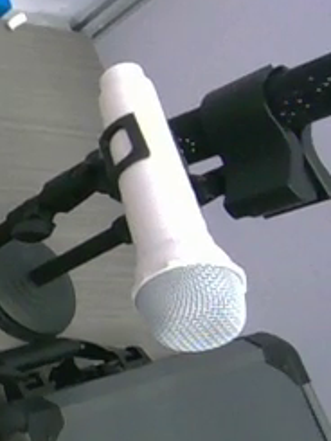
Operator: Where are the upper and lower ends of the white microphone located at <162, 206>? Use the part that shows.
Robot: <116, 64> and <208, 349>
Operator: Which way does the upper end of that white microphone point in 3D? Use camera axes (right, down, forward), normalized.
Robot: (-0.20, -0.69, 0.70)
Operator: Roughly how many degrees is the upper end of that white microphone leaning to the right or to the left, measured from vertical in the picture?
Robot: 18° left
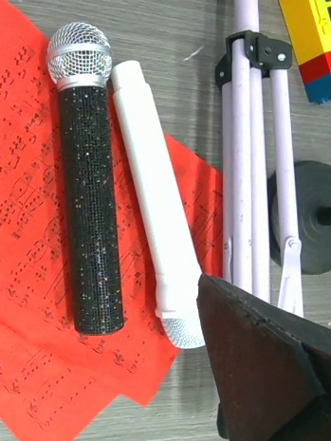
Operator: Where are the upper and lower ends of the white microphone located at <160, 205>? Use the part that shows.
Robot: <128, 61> and <190, 348>
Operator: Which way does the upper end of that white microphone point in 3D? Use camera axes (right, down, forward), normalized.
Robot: (-0.21, -0.98, -0.01)
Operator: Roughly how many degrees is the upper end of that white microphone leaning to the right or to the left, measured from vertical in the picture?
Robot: 12° left
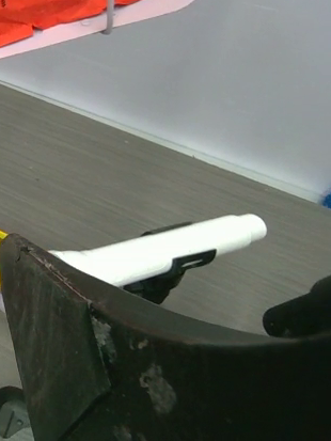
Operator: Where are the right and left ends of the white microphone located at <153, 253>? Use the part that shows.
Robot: <266, 227> and <58, 275>
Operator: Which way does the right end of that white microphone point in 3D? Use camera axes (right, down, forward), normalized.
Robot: (0.72, -0.19, 0.67)
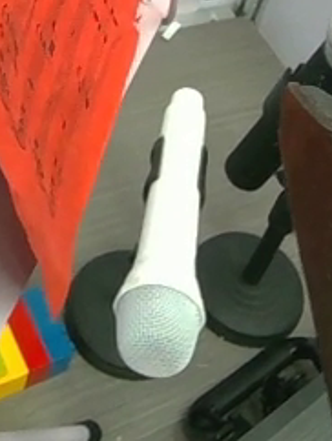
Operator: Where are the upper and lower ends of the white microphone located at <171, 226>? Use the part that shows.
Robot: <190, 88> and <149, 376>
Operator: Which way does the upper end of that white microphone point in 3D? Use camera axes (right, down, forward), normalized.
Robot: (0.11, -0.67, 0.74)
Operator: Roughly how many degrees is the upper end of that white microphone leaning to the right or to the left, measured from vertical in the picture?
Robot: 8° right
